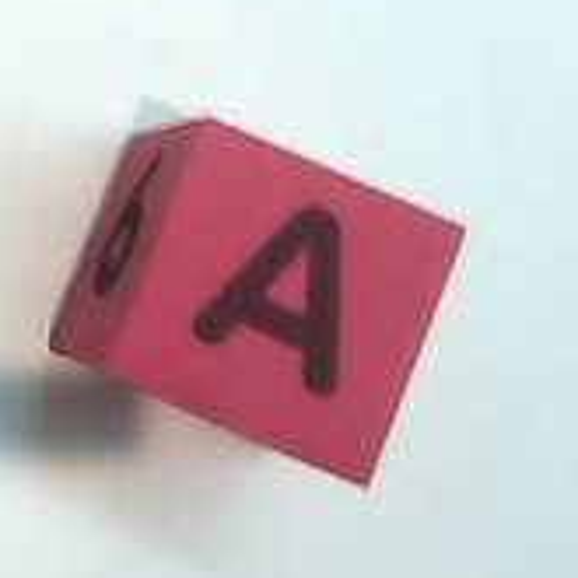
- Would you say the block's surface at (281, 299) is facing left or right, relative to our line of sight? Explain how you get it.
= Normal (right, down, forward): [0.33, 0.03, -0.94]
Result: right
